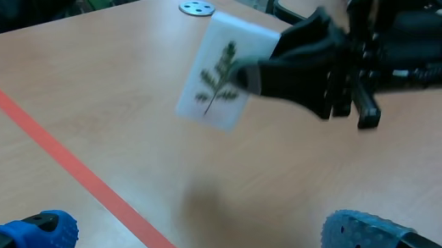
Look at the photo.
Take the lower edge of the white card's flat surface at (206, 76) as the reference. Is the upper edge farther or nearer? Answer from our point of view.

Nearer.

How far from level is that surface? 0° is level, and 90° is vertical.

83 degrees.

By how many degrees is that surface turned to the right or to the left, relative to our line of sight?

To the left by 3 degrees.

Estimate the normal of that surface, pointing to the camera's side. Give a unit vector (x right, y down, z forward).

x=-0.01, y=0.50, z=-0.87

